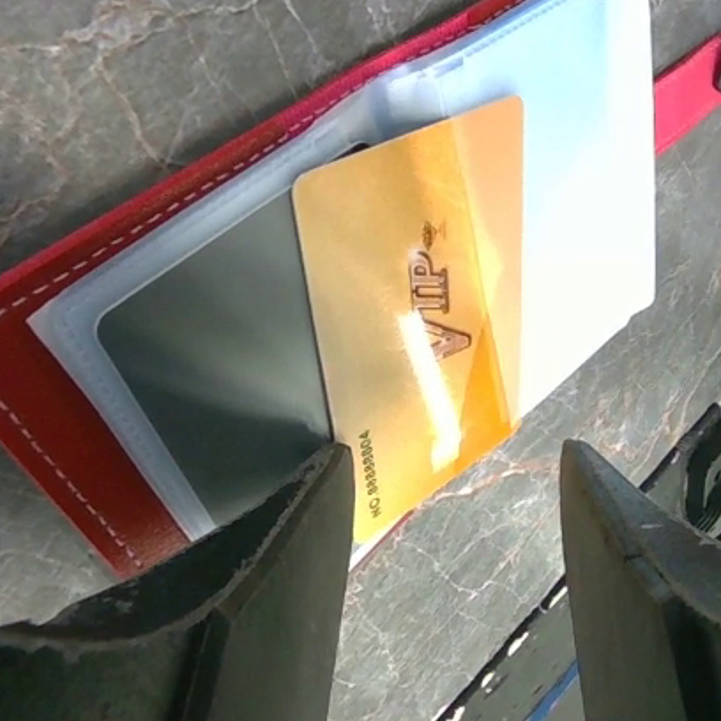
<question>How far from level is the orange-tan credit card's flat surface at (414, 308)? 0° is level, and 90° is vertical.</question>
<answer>2 degrees</answer>
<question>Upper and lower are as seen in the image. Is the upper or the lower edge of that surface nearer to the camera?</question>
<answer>upper</answer>
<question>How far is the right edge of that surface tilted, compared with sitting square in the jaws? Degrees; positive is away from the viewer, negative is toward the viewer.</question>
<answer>43</answer>
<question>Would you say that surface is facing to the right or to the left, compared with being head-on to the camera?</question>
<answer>right</answer>
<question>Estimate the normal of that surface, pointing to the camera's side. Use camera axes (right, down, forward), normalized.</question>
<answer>(0.60, 0.39, -0.70)</answer>
